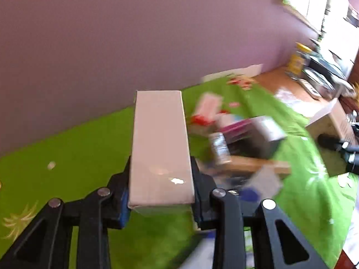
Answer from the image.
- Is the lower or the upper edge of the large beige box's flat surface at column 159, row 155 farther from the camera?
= the upper edge
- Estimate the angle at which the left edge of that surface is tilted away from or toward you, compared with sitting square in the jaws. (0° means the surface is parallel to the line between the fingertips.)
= 1 degree away from me
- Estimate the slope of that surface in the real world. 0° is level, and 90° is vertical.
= 11 degrees
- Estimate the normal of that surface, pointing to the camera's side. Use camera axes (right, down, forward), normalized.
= [0.09, -0.52, -0.85]
